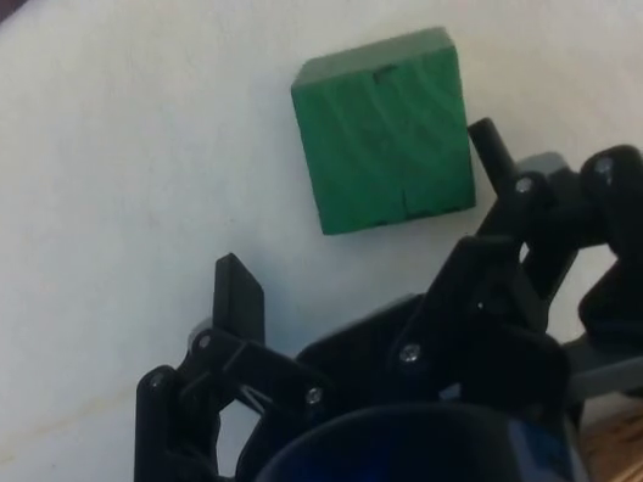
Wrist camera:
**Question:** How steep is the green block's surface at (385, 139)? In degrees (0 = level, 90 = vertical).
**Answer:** 3°

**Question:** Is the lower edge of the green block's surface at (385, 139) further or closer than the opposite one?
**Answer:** further

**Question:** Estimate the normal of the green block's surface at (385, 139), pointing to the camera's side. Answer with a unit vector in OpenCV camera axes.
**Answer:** (-0.11, 0.41, -0.91)

